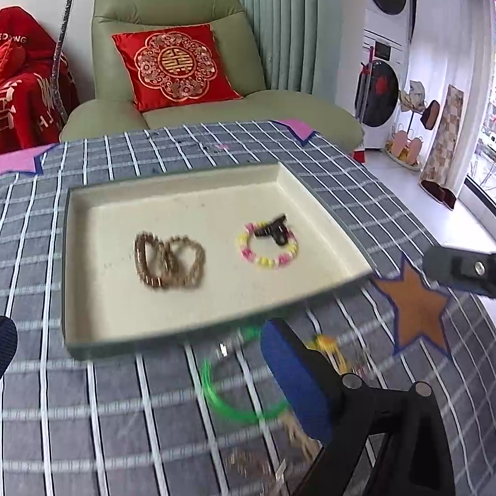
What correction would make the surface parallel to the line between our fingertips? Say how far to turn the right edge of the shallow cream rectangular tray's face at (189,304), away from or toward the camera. turn it 5 degrees away from the camera
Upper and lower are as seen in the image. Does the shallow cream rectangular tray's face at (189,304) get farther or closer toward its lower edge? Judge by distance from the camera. closer
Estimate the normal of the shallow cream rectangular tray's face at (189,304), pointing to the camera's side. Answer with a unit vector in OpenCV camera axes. (0.18, -0.71, -0.68)
